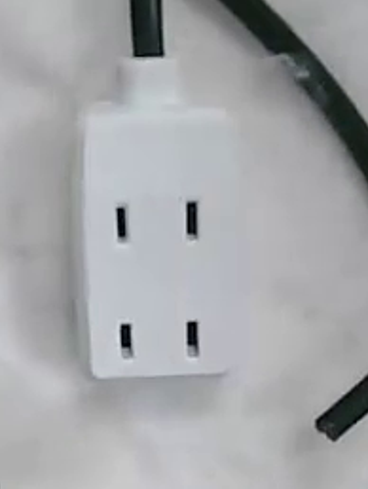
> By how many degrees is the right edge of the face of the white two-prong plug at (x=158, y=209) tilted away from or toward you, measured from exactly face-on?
6 degrees away
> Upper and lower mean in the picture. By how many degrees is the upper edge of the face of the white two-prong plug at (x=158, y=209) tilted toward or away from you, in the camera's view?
0 degrees
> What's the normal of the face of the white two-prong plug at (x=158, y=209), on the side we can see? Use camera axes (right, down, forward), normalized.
[0.13, 0.04, -0.99]
